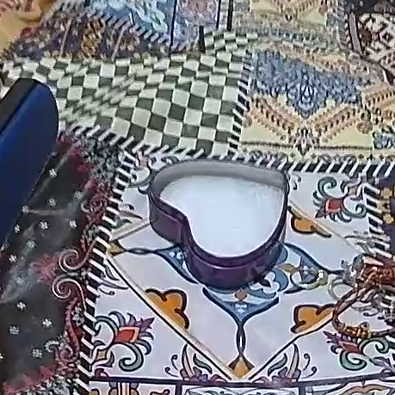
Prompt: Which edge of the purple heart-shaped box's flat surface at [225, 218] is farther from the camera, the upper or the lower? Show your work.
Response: Normal (right, down, forward): x=0.14, y=-0.69, z=-0.71
Result: The upper edge.

